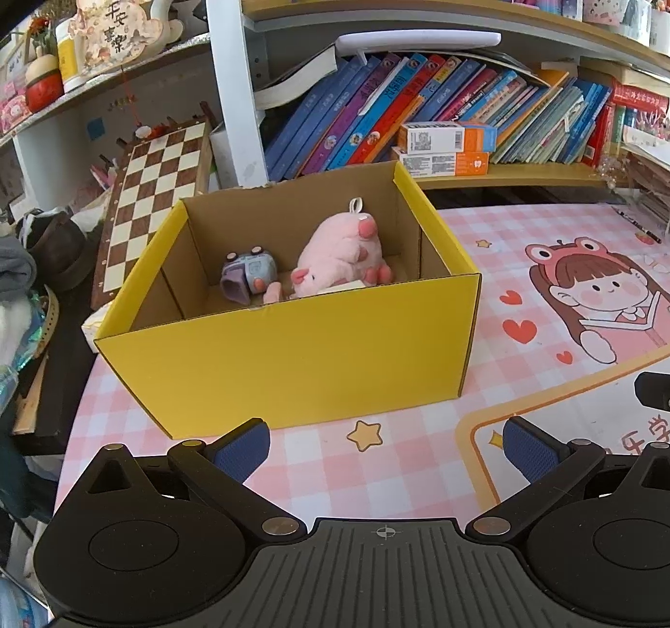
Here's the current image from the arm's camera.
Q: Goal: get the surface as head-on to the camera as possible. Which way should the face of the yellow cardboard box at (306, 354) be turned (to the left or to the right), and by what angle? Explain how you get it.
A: Normal (right, down, forward): x=0.08, y=0.65, z=-0.76
Result: Turn it 3 degrees left.
